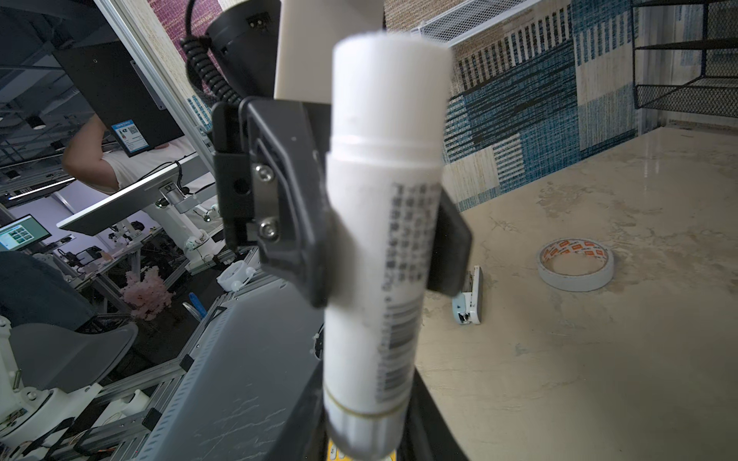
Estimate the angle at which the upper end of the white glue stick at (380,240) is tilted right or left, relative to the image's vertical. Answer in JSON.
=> {"direction": "right", "degrees": 5}
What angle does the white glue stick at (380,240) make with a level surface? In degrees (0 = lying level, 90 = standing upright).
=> 59 degrees
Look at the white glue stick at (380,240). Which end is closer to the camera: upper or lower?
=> upper
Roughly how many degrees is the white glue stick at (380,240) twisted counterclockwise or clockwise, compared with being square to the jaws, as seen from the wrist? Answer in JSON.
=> {"direction": "clockwise", "degrees": 5}
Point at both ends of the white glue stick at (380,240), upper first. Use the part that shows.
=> (399,34) and (358,459)
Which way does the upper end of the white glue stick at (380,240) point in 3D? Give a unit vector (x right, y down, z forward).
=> (0.09, -0.96, -0.26)
